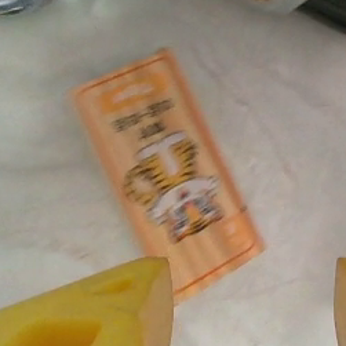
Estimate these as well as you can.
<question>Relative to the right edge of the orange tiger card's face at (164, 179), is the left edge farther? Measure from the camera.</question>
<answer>No</answer>
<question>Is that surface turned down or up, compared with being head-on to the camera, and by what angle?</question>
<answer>Up by 2 degrees</answer>
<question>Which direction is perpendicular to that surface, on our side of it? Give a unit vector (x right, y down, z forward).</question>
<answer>x=0.21, y=-0.04, z=-0.98</answer>
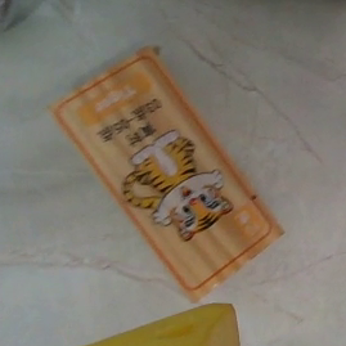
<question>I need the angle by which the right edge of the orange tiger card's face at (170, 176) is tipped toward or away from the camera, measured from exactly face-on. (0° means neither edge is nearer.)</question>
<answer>Toward the camera by 4 degrees</answer>
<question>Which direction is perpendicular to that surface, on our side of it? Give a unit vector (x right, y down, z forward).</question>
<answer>x=-0.06, y=-0.04, z=-1.00</answer>
